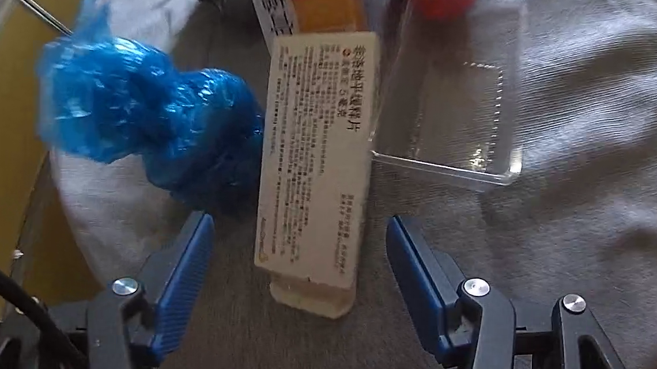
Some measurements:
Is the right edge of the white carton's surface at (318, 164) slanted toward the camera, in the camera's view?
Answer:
Yes
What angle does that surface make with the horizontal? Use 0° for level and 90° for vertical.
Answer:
20 deg
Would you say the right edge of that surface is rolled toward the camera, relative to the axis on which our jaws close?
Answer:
Yes
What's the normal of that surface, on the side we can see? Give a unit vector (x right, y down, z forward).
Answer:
x=-0.38, y=0.07, z=-0.92
